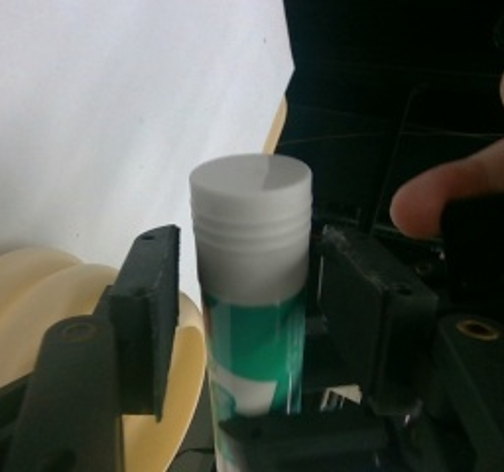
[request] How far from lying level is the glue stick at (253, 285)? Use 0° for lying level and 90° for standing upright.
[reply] 9 degrees
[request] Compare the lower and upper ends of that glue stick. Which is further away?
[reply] Lower
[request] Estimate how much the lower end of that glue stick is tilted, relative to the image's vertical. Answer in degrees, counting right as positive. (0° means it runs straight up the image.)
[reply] 3
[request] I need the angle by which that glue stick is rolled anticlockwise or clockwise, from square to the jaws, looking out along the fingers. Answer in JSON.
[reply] {"direction": "anticlockwise", "degrees": 5}
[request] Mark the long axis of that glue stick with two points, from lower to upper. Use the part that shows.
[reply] (260, 423) and (247, 155)
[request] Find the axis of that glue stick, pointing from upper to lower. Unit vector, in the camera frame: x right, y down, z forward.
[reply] x=0.05, y=0.94, z=0.33
